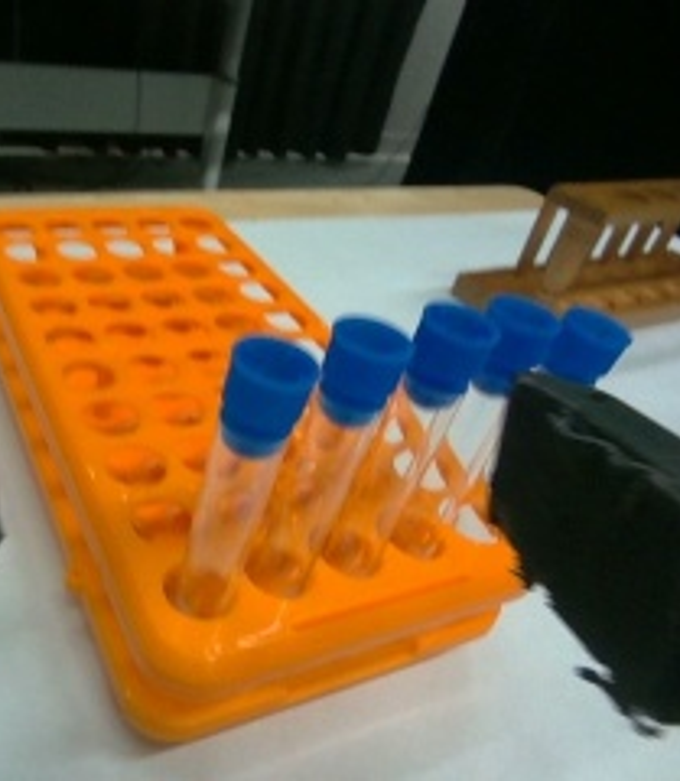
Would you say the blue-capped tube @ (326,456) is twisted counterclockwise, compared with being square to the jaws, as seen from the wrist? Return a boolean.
False
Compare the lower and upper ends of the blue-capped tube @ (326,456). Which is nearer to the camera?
Upper
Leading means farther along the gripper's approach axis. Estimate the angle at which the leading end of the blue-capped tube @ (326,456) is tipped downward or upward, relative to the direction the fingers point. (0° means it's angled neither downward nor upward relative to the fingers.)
67° down
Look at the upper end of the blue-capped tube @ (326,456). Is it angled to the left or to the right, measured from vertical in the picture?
Right
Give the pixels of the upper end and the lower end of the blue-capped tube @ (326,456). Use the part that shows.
(379,321) and (272,592)
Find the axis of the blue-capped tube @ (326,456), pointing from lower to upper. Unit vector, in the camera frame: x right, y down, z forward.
x=0.28, y=-0.76, z=-0.59
